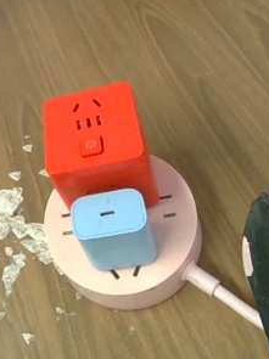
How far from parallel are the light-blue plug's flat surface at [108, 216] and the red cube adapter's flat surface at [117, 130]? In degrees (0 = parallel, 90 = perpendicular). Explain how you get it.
Normal (right, down, forward): (-0.17, -0.49, -0.86)
Other normal: (-0.18, -0.48, -0.86)
Result: 1 degree.
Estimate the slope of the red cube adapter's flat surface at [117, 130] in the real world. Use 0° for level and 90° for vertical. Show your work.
Normal (right, down, forward): (-0.18, -0.48, -0.86)
Up: (-0.16, -0.47, -0.87)
Result: 1 degree.
